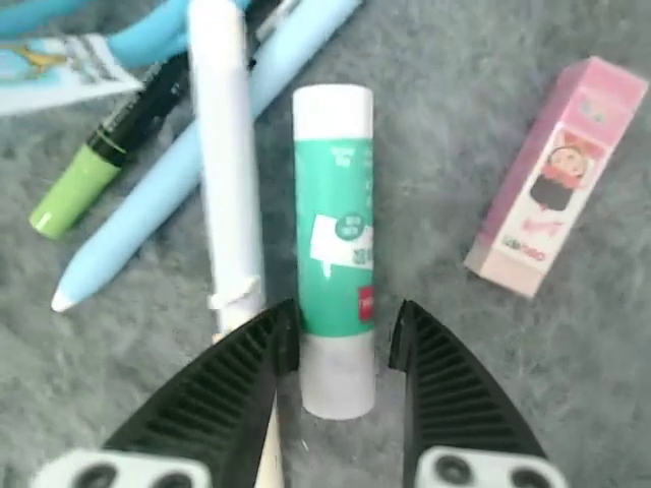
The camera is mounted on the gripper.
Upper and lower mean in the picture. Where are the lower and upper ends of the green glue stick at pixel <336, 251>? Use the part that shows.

<341, 419> and <330, 84>

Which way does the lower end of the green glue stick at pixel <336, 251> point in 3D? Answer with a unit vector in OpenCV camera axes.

x=0.04, y=0.98, z=0.17

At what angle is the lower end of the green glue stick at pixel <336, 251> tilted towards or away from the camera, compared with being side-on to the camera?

12 deg away from the camera.

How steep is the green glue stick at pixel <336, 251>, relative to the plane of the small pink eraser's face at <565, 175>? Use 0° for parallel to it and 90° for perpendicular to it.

4 deg.

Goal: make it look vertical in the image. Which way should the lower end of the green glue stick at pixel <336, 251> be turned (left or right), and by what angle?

Turn it 2 deg left.

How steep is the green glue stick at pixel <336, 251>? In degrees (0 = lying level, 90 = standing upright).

3 deg.

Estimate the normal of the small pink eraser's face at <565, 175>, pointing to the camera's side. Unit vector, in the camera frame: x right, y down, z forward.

x=-0.05, y=0.11, z=-0.99

